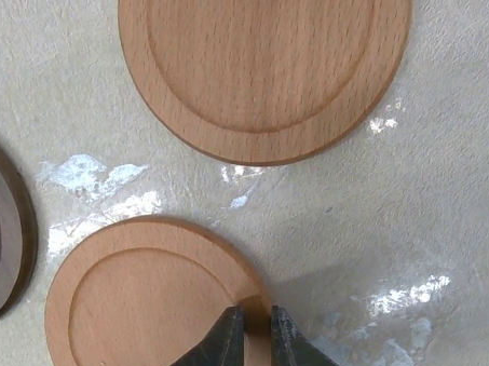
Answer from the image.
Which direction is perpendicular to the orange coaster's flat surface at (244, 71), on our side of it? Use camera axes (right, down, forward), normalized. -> [-0.16, 0.03, -0.99]
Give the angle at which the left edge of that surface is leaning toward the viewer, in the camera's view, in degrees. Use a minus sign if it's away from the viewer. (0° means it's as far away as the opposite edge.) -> -9
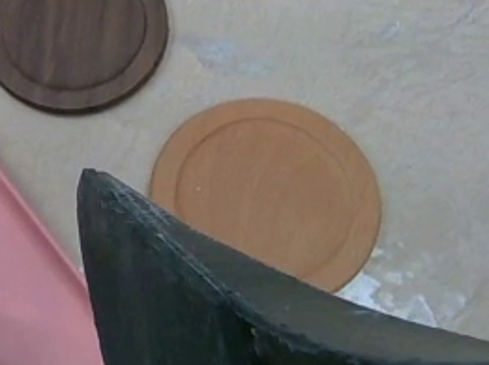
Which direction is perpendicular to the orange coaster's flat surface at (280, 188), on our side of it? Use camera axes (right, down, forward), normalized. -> [0.12, -0.24, -0.96]
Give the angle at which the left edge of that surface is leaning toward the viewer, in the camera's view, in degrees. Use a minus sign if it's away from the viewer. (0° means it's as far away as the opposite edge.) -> 9
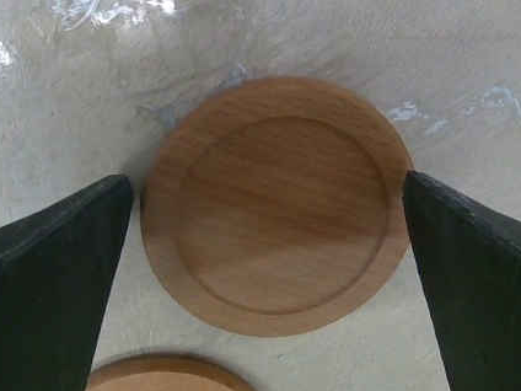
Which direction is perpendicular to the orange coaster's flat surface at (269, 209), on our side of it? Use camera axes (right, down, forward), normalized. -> [0.10, 0.42, -0.90]
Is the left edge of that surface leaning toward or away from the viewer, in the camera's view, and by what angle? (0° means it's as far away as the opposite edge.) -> 8° toward the viewer
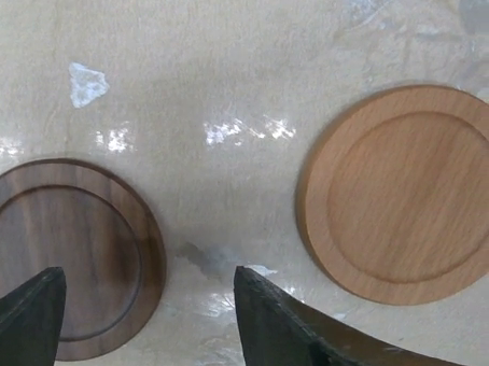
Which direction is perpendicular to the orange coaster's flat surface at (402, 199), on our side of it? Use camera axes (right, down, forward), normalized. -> [0.20, 0.09, -0.98]
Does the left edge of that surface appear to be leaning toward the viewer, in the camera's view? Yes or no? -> yes
